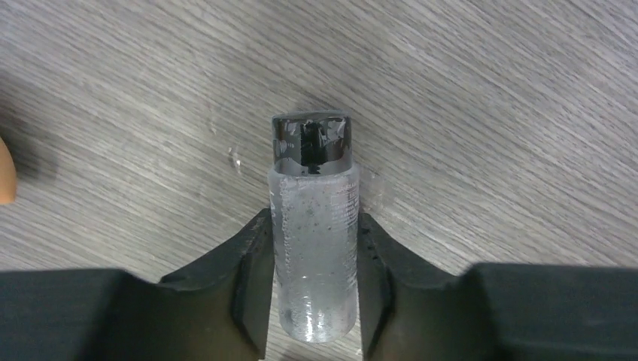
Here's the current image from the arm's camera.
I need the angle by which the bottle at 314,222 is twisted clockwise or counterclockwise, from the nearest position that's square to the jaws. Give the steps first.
Ends: upper 309,111; lower 319,342
Axis, lower to upper (right, down, forward): [-0.04, -0.96, -0.26]
Fingers: [0.00, -0.76, 0.65]
Result: CCW by 3 deg.
